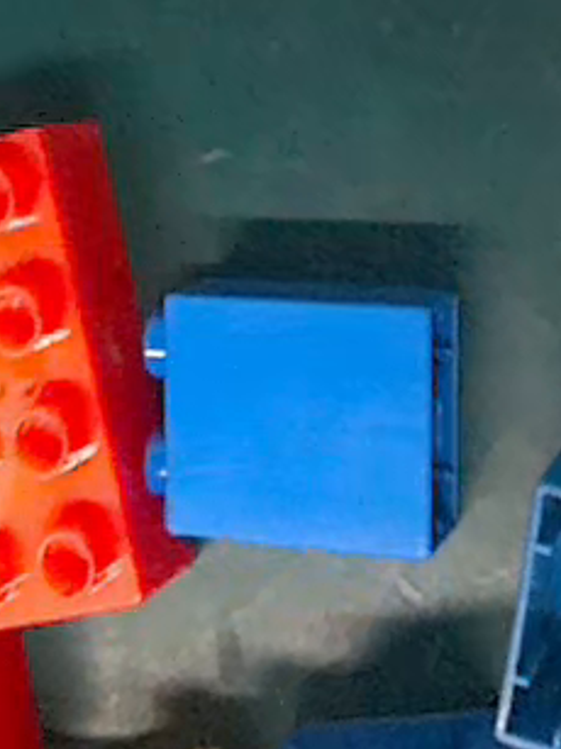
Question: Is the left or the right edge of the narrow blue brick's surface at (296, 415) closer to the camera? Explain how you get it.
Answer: Normal (right, down, forward): x=-0.31, y=0.16, z=-0.94
Result: The right edge

